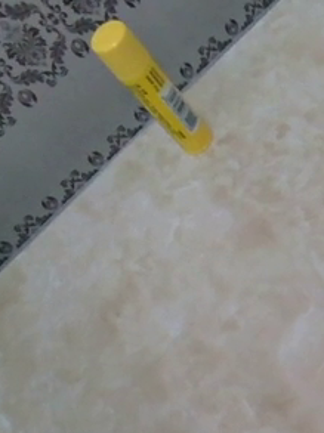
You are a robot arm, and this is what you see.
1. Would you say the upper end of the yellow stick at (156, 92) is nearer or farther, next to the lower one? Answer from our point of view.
Nearer.
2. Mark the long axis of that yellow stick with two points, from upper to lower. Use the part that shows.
(99, 25) and (206, 150)
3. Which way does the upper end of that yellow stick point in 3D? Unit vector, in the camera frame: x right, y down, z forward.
(-0.56, -0.51, -0.65)
